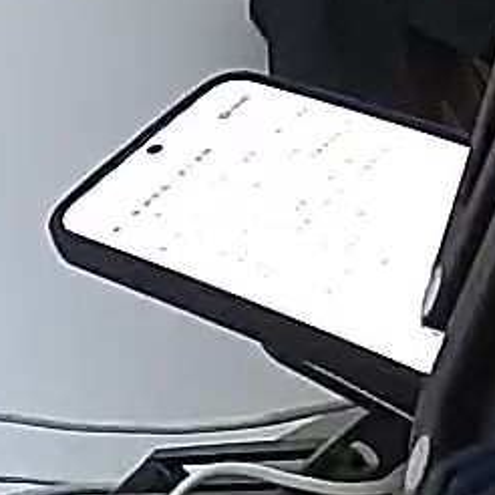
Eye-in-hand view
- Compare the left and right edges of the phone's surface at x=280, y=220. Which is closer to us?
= Right.
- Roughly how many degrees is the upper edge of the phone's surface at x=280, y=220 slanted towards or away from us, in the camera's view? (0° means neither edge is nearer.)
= 51 deg away.
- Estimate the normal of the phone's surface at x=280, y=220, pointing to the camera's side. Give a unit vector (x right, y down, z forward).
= x=-0.17, y=-0.75, z=-0.63
